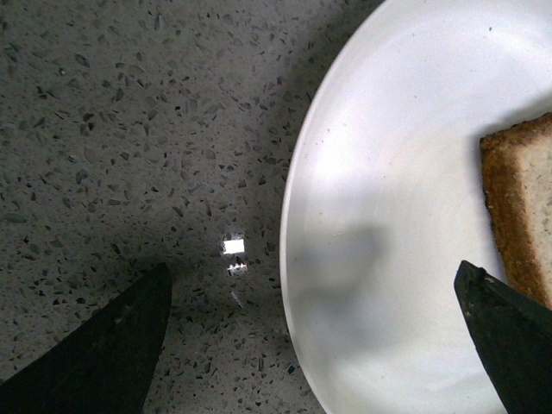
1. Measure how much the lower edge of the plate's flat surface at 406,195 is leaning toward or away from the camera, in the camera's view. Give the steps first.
Normal (right, down, forward): x=0.31, y=0.07, z=-0.95
Result: 3° away
